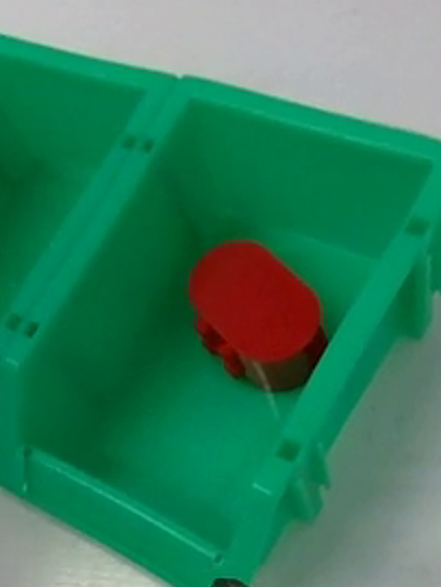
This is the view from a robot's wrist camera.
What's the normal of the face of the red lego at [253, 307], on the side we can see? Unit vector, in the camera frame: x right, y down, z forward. x=-0.23, y=-0.50, z=-0.84
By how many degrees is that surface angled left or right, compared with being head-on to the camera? left by 13°
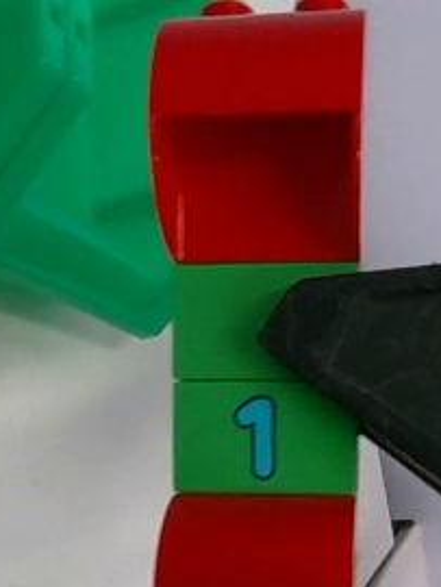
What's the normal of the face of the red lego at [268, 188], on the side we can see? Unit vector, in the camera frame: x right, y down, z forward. x=-0.11, y=0.00, z=-0.99
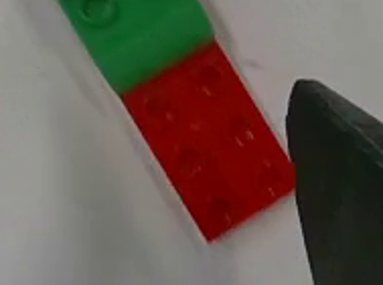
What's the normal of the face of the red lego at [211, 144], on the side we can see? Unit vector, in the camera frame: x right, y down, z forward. x=0.11, y=0.13, z=-0.98
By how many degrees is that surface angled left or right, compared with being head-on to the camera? right by 8°
